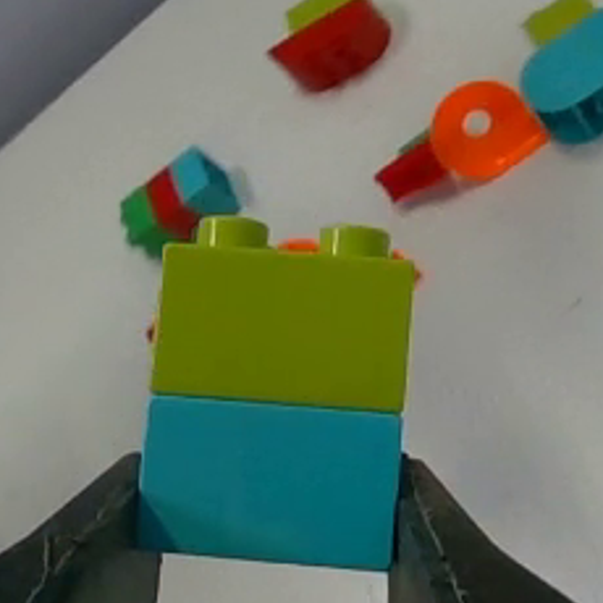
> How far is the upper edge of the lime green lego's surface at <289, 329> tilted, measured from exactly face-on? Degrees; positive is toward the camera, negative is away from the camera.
-8
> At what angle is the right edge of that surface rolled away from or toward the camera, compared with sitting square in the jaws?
Toward by 2°
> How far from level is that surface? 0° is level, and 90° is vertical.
33°
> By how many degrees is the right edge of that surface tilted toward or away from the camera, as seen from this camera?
Toward by 4°
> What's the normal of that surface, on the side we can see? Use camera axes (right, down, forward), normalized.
(-0.05, -0.16, -0.99)
